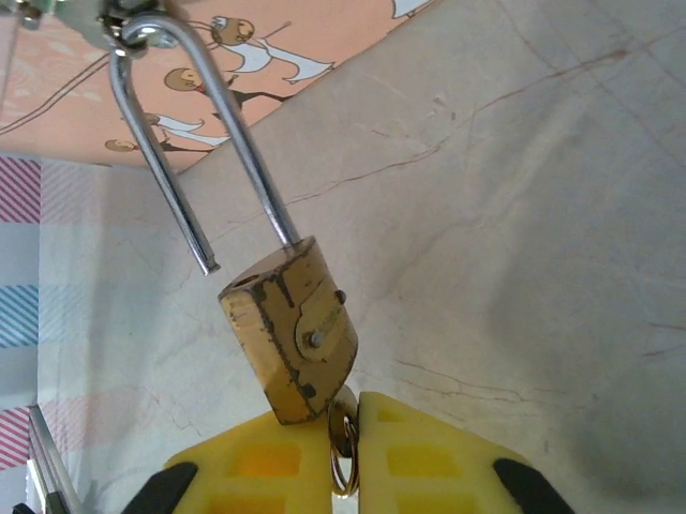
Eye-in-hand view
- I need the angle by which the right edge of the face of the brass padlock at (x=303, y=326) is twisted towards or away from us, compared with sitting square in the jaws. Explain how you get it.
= Normal (right, down, forward): [0.80, -0.18, -0.58]
Line between the fingertips: [1.00, -0.01, 0.00]
Result: away from us by 53 deg
